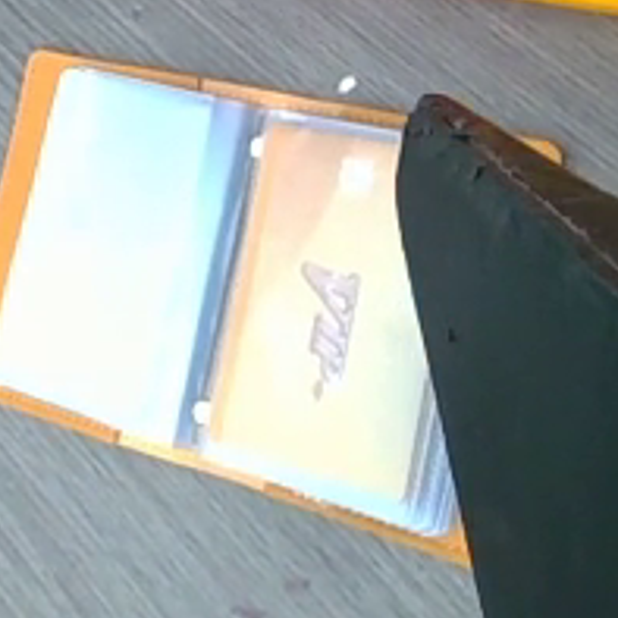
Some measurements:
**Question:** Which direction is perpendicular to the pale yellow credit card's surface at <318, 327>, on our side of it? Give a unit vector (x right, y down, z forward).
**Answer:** x=-0.34, y=-0.02, z=-0.94

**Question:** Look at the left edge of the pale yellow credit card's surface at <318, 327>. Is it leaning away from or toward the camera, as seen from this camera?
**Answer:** Away.

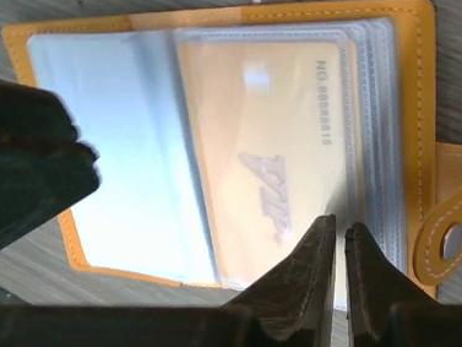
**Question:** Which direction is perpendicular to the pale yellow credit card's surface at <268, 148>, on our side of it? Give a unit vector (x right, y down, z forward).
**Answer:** x=-0.55, y=0.37, z=-0.75

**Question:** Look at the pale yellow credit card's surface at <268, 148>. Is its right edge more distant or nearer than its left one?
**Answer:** Nearer.

